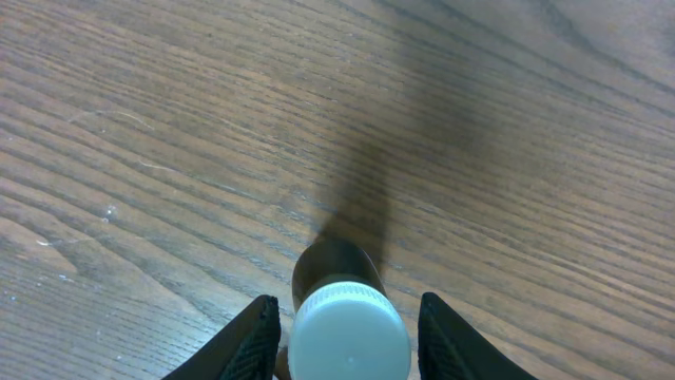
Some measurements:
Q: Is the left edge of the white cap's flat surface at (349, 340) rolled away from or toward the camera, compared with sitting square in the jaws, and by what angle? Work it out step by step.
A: Normal (right, down, forward): (0.00, -0.17, -0.99)
Line between the fingertips: (1.00, 0.01, -0.01)
Result: toward the camera by 1 degree
